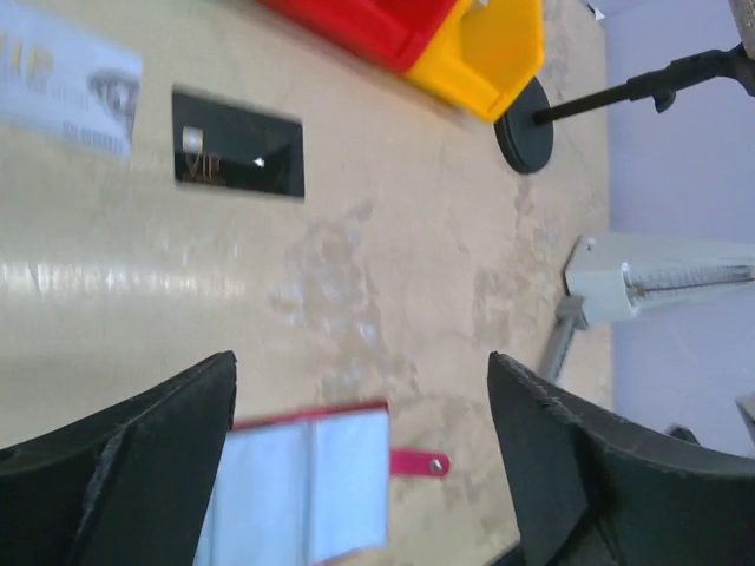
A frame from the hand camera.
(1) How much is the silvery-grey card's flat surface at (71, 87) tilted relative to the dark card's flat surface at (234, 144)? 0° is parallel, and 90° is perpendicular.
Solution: 0°
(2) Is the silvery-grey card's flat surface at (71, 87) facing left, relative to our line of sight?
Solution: no
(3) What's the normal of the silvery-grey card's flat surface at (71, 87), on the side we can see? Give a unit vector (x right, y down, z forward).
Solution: (0.70, -0.03, -0.71)
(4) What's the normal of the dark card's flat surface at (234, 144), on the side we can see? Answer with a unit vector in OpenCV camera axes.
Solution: (0.70, -0.03, -0.71)
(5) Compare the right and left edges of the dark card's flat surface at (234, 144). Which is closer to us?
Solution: the left edge
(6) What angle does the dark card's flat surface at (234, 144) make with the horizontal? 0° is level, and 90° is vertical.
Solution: 0°
